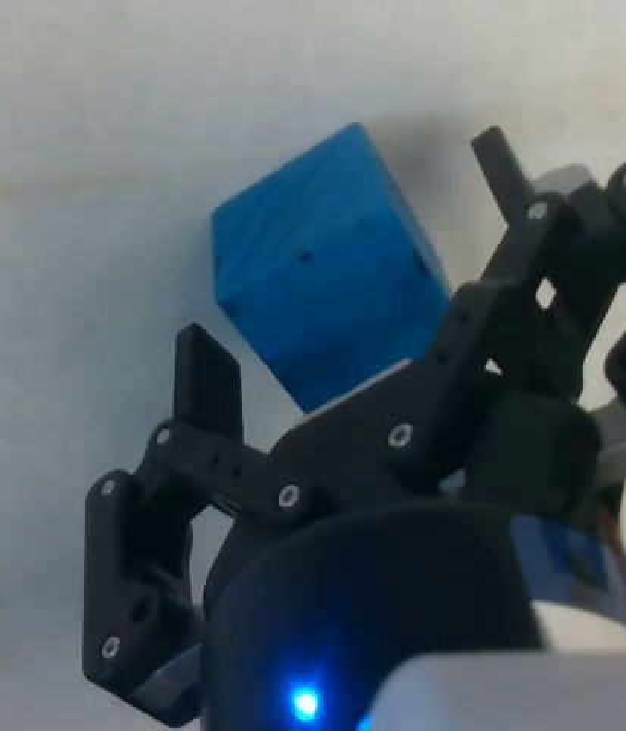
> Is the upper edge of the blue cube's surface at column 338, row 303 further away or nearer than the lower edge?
Nearer.
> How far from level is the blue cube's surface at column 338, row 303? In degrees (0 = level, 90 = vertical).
3°.
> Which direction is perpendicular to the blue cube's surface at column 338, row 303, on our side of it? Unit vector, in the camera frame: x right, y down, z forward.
x=0.05, y=0.55, z=-0.83
